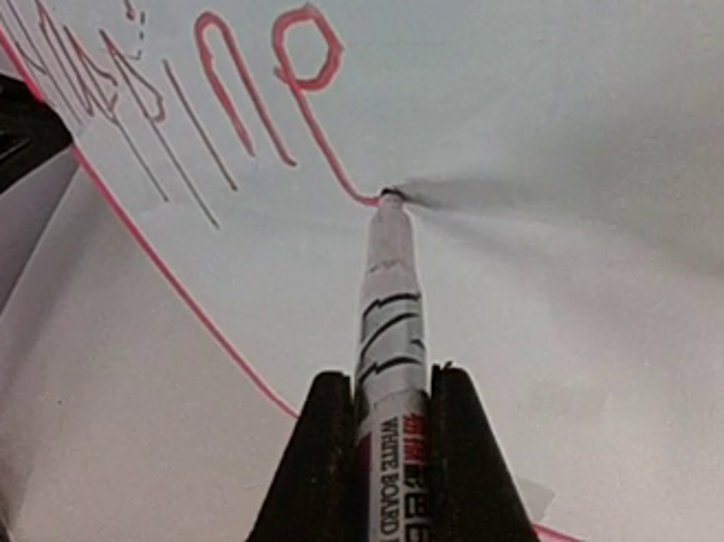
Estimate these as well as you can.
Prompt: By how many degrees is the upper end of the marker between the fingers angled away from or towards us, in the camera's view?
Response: 58° away from us.

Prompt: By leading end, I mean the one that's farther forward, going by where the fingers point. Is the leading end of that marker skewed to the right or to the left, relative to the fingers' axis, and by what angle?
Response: 1° to the left.

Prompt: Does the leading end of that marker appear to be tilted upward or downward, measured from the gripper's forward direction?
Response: Downward.

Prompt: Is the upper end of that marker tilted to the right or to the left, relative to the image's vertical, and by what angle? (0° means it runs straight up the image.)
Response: 1° to the left.

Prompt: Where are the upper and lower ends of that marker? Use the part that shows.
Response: (x=388, y=190) and (x=393, y=541)

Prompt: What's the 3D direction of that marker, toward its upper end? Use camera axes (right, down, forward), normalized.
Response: (0.03, -0.48, 0.87)

